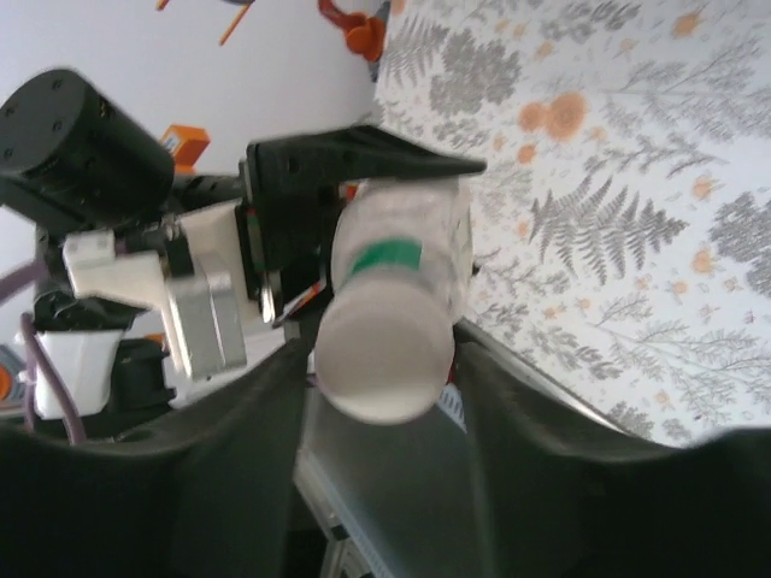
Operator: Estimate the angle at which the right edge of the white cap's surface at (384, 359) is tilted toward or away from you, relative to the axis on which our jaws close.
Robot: 7° toward.
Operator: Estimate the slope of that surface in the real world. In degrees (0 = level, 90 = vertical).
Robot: 49°.
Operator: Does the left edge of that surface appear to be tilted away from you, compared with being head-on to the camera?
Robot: Yes.
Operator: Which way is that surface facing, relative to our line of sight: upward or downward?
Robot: Down.
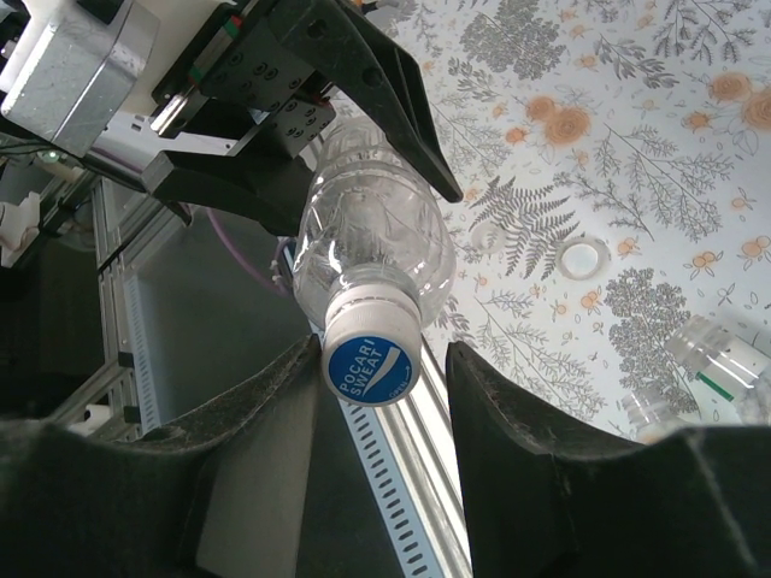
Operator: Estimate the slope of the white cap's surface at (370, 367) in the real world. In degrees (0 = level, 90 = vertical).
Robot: 53°.
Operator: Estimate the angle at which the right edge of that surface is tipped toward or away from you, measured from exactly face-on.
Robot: 5° toward.
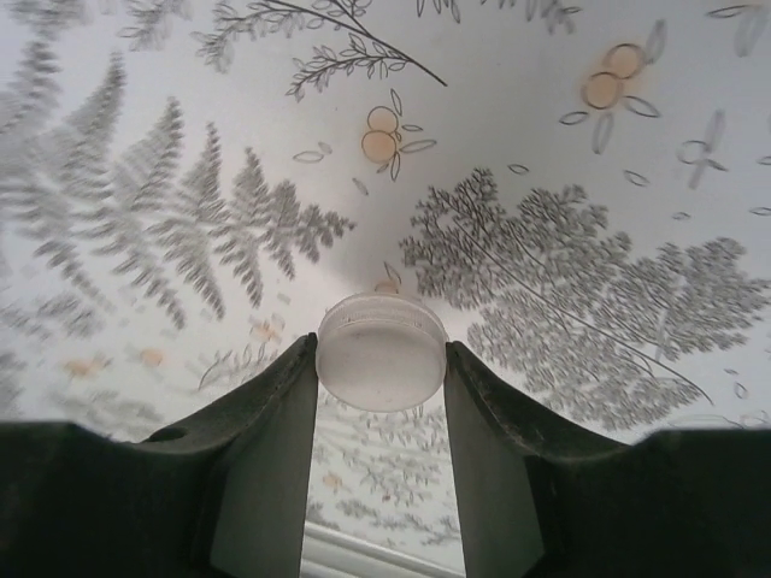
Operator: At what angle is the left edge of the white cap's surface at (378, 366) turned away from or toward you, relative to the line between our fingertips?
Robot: 1° toward.
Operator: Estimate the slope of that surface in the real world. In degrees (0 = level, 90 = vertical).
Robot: 9°.
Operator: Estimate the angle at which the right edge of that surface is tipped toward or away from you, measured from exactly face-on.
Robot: 0°.
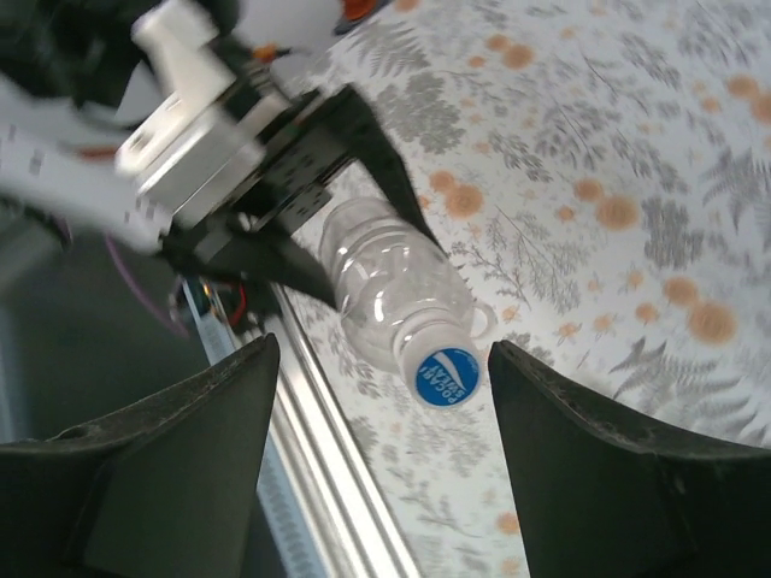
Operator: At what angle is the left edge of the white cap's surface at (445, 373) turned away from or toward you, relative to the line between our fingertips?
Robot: 8° toward.
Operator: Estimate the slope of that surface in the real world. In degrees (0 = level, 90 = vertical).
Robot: 47°.
